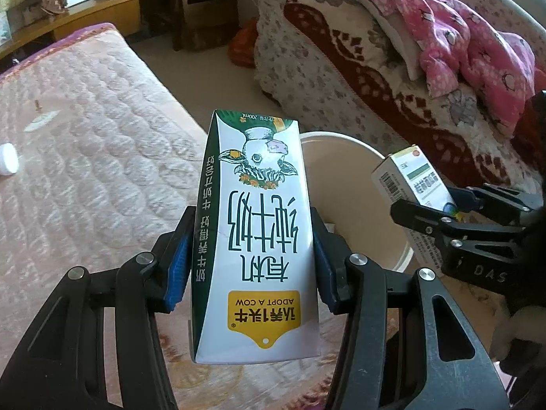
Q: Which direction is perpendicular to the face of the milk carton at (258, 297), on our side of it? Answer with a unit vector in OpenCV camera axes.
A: (0.24, -0.32, -0.92)
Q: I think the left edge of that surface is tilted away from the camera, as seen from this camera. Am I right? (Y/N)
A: N
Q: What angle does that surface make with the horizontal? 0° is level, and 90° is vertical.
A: 11 degrees
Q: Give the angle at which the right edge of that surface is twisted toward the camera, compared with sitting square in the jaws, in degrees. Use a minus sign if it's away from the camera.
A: -8
